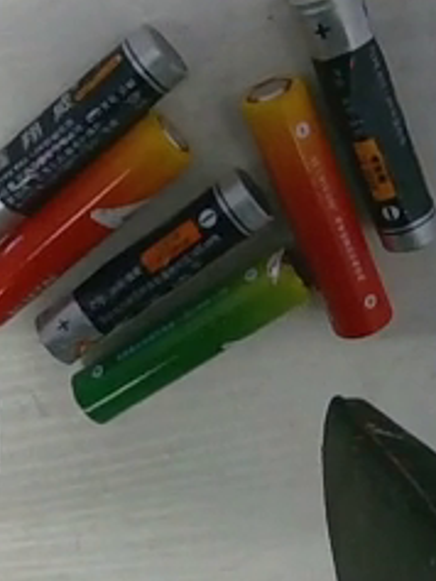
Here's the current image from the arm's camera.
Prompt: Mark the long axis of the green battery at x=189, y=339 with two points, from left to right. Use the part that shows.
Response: x=79, y=406 and x=299, y=273

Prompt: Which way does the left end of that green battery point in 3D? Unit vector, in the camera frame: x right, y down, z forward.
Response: x=-0.81, y=0.50, z=0.29

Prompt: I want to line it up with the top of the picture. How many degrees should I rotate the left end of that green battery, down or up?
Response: Turn it up by 31 deg

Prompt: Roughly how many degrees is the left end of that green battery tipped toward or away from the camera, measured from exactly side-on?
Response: Away from the camera by 20 deg

